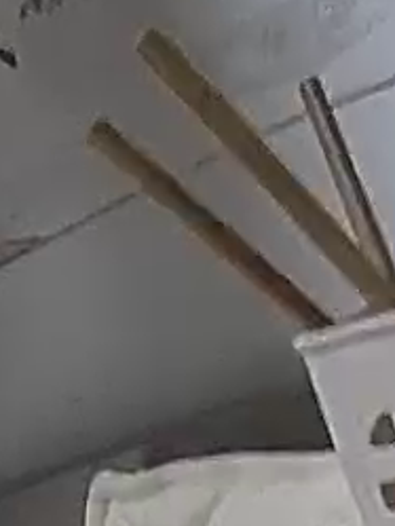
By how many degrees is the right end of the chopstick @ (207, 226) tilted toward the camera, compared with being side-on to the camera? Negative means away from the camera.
2
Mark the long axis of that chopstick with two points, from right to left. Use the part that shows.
(323, 329) and (90, 126)
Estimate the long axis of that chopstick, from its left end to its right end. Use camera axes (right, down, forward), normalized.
x=0.74, y=0.67, z=-0.02
